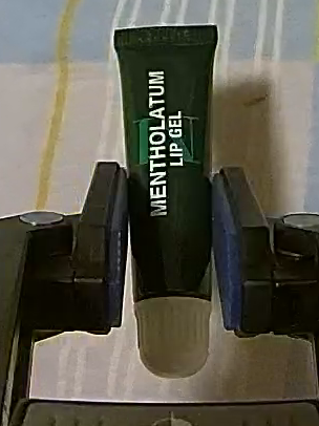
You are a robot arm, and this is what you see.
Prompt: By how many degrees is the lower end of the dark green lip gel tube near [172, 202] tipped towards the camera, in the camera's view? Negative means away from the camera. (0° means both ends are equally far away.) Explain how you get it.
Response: Ends: lower [176, 378]; upper [167, 26]
Axis, upper to lower (right, down, forward): x=0.02, y=0.99, z=0.11
Result: -6

